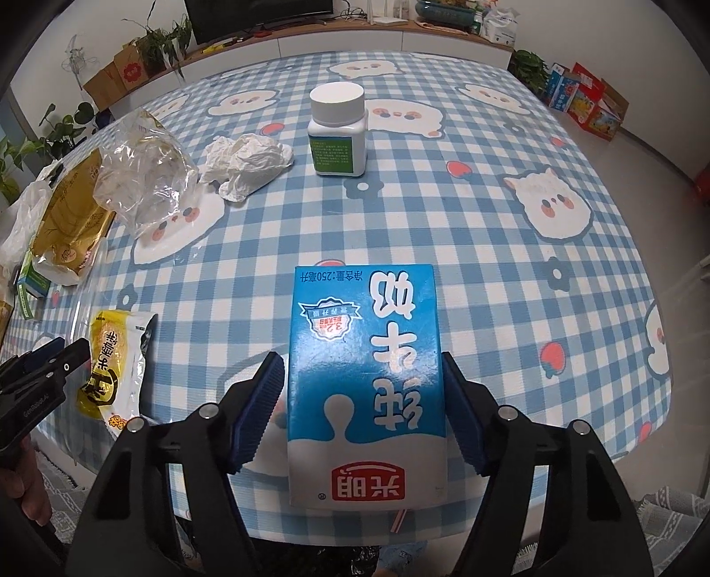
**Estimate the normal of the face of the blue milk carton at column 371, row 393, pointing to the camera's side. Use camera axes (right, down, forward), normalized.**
[-0.03, -0.39, -0.92]

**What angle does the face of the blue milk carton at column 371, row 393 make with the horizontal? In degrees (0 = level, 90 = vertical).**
1°

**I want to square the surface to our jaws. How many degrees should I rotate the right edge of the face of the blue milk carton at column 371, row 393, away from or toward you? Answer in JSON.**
{"turn": "away", "degrees": 1}

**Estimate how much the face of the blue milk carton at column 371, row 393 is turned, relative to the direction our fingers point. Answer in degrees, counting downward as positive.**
-38

